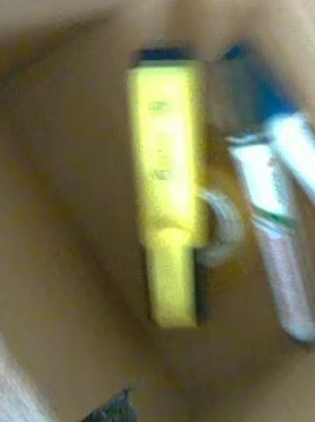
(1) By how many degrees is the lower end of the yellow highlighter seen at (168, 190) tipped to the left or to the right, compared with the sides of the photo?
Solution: to the right by 2°
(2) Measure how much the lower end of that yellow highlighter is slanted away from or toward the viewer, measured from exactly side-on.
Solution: away from the viewer by 8°
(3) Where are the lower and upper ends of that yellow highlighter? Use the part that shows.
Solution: (174, 327) and (163, 48)
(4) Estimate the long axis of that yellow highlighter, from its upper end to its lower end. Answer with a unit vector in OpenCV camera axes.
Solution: x=0.04, y=0.99, z=0.16
